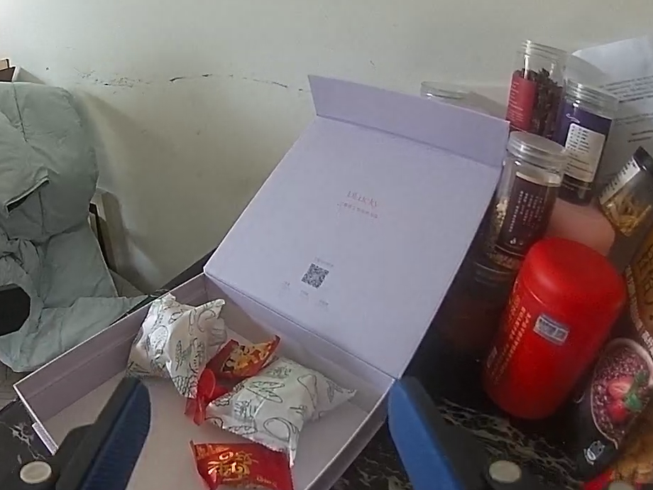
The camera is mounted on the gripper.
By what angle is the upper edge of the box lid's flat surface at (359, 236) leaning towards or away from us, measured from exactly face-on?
Away from us by 30 degrees
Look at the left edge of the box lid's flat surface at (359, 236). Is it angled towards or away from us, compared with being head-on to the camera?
Away from us
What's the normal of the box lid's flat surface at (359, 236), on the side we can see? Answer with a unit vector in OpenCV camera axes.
(-0.24, -0.48, -0.84)
